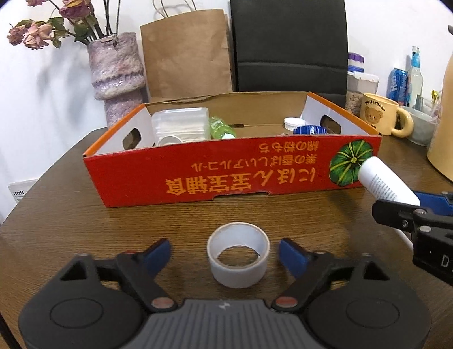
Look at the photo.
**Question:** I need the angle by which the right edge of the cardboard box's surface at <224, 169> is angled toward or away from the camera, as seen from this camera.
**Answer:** away by 3 degrees

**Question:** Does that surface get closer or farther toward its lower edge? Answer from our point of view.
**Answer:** farther

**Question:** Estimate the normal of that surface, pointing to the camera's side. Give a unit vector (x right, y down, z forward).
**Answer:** [0.06, 0.58, -0.81]

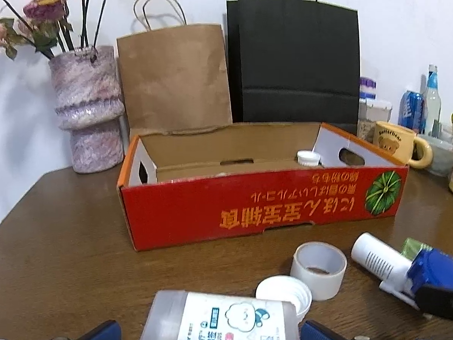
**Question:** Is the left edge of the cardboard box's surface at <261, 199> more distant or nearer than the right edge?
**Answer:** nearer

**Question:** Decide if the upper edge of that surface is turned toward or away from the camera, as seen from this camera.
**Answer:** toward

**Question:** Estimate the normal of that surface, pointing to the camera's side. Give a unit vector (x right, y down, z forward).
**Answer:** [0.23, 0.39, -0.89]

